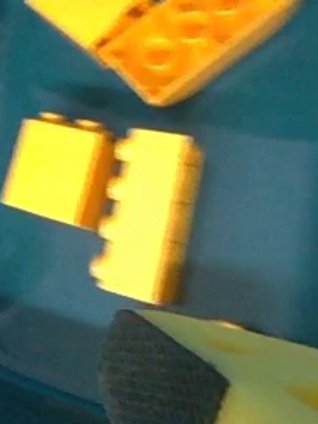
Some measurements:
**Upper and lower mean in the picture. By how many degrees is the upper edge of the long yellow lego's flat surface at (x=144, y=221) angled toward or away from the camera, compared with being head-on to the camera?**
6 deg away from the camera

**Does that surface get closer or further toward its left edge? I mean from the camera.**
further

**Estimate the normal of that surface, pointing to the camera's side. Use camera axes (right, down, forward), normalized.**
(-0.19, -0.11, -0.98)

